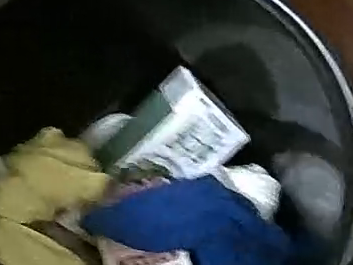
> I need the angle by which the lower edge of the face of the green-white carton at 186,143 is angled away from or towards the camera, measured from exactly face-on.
31 deg away
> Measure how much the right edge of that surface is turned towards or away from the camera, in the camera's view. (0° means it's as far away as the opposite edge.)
12 deg away
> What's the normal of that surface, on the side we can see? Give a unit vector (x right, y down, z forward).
[0.16, 0.50, -0.85]
